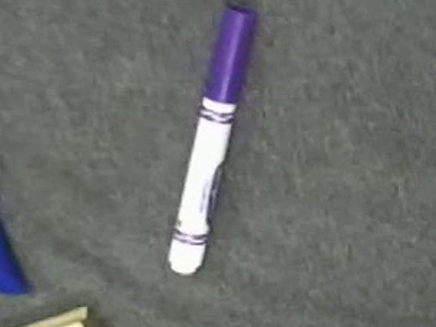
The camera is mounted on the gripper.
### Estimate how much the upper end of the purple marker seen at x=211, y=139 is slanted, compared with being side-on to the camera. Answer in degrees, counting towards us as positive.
23

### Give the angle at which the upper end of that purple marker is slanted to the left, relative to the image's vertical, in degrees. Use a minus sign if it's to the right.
-13

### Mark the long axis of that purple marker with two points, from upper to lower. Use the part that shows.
x=241, y=5 and x=181, y=274

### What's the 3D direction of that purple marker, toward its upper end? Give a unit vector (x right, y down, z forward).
[0.19, -0.89, -0.40]

